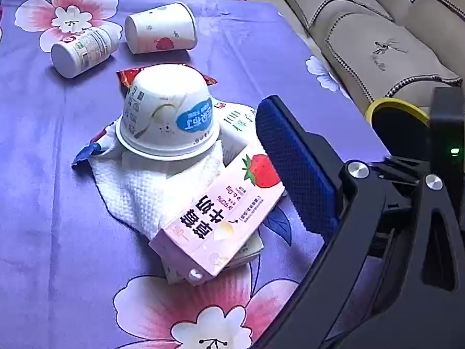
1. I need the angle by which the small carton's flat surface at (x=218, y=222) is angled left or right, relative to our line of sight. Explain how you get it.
Normal (right, down, forward): [0.40, -0.48, -0.79]
Result: 24° right
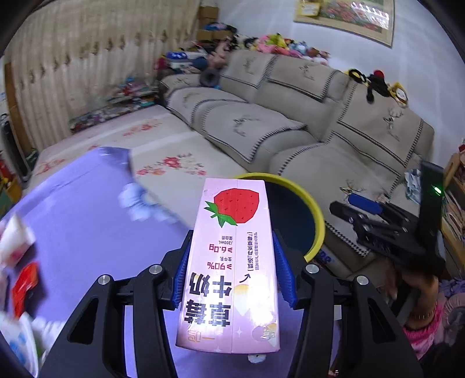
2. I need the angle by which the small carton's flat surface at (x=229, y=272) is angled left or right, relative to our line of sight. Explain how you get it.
Normal (right, down, forward): [0.06, -0.74, -0.67]
Result: 3° right
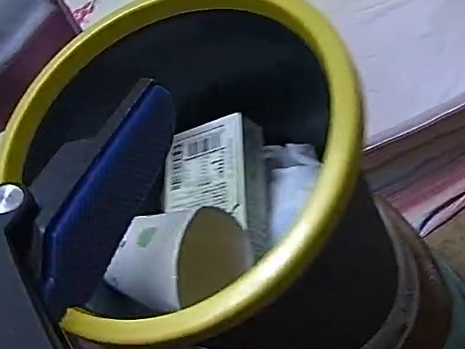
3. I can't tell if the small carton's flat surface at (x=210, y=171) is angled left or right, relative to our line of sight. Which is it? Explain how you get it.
Normal (right, down, forward): [-0.61, -0.33, -0.72]
Result: Left
